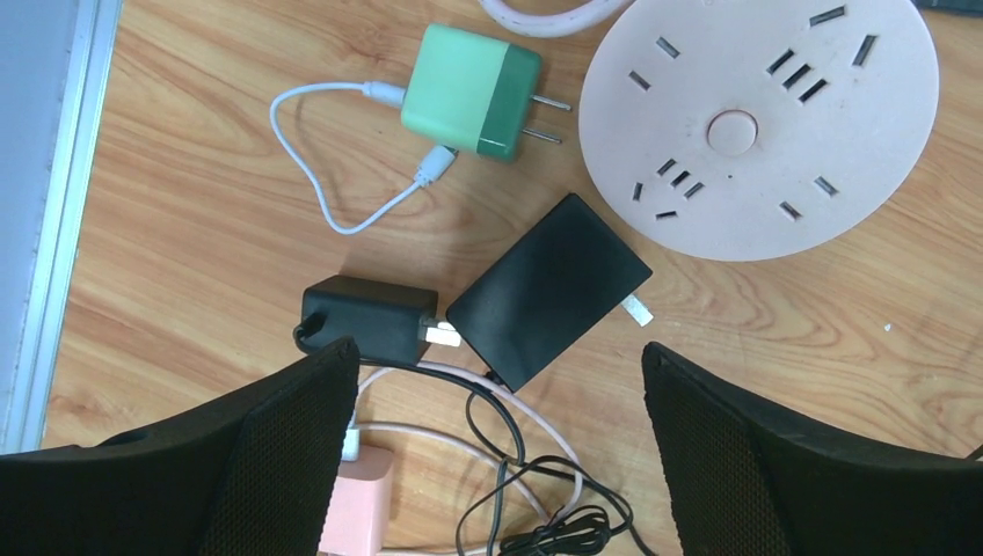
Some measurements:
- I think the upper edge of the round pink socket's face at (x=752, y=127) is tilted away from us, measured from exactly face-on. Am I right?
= No
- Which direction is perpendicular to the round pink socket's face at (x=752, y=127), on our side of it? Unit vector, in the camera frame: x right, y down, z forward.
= [-0.41, 0.59, -0.70]
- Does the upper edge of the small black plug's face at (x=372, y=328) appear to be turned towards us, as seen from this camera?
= Yes
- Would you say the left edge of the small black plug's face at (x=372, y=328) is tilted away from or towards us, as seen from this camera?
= Away from us
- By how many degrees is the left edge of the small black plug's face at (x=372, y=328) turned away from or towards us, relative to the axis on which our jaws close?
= Away from us by 4°
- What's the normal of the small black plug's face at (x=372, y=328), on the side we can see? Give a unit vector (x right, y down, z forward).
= [-0.09, 0.13, -0.99]
